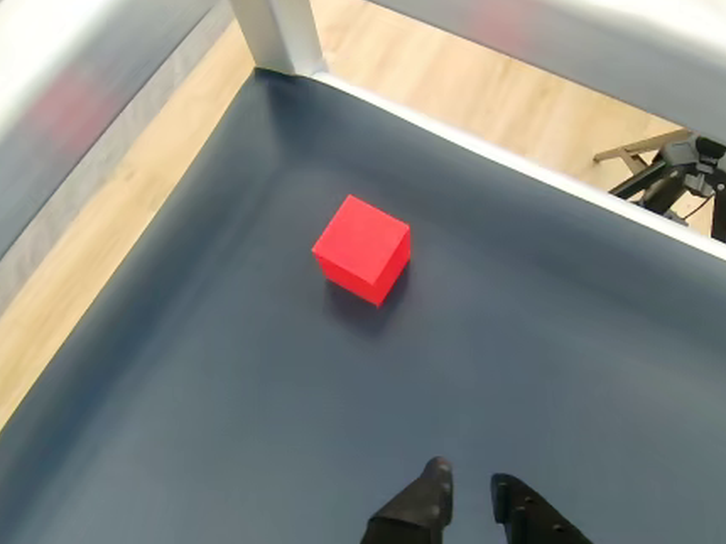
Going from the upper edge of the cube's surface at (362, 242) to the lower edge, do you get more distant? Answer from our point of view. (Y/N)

N

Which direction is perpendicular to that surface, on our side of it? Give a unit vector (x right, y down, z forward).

x=-0.11, y=-0.32, z=-0.94

